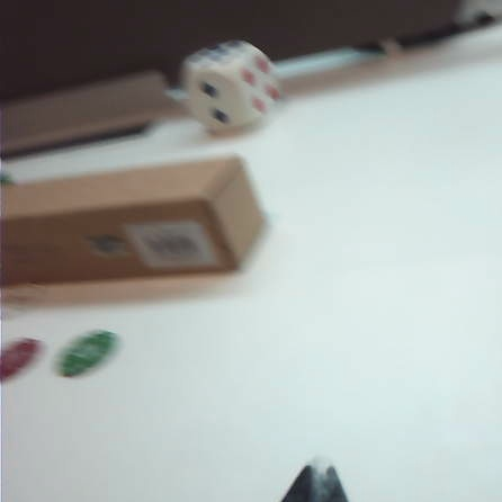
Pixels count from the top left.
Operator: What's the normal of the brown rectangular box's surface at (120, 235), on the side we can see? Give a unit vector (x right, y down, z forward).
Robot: x=-0.34, y=0.58, z=-0.74
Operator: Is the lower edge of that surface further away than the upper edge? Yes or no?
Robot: yes
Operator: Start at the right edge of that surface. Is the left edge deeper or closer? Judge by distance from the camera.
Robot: deeper
